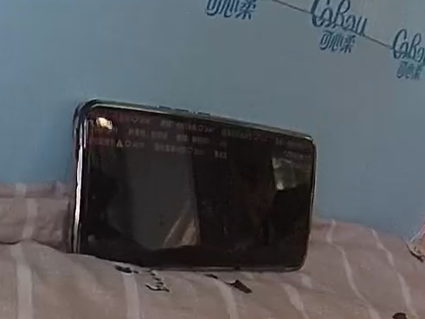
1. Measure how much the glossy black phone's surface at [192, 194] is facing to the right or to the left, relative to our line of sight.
right by 39°
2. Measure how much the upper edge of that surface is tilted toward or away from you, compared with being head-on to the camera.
toward by 4°
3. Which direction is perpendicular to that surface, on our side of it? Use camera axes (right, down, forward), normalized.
x=0.65, y=0.00, z=-0.76
